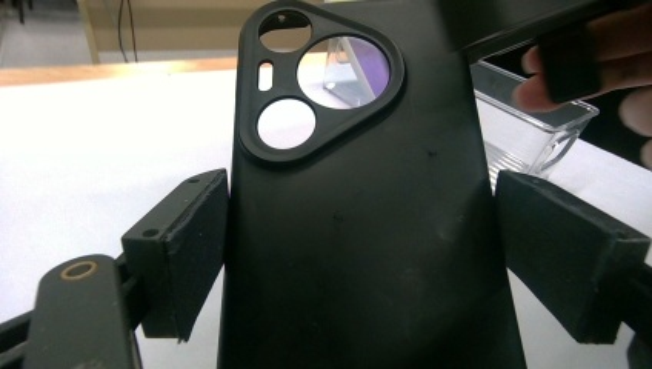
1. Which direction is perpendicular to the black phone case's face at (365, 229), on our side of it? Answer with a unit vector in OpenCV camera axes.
(-0.05, -0.26, -0.96)
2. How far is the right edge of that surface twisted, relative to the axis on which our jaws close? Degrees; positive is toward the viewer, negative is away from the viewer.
3
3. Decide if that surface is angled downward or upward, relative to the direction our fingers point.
upward
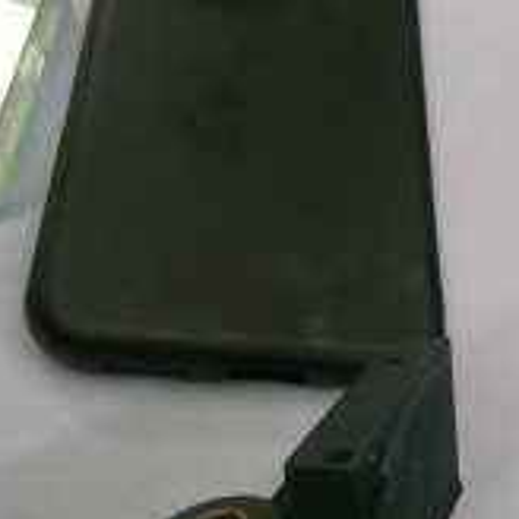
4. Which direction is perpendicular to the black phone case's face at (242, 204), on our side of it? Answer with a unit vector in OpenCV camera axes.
(0.08, -0.56, -0.82)
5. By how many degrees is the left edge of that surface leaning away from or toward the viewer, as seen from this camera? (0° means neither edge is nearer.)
toward the viewer by 5°
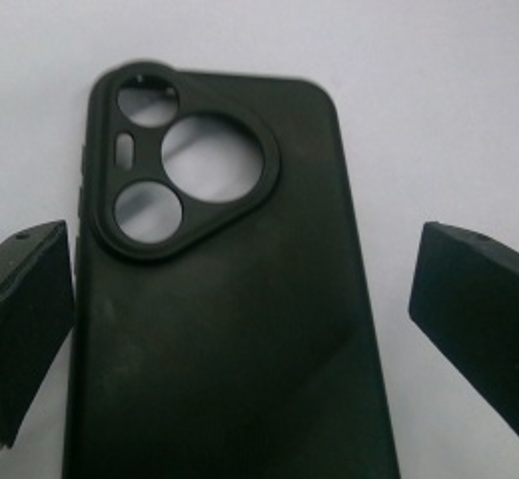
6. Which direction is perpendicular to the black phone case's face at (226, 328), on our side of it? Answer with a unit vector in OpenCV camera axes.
(0.25, -0.36, -0.90)
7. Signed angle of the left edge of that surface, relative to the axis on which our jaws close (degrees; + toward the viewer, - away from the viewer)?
7
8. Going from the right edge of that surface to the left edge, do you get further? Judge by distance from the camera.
no
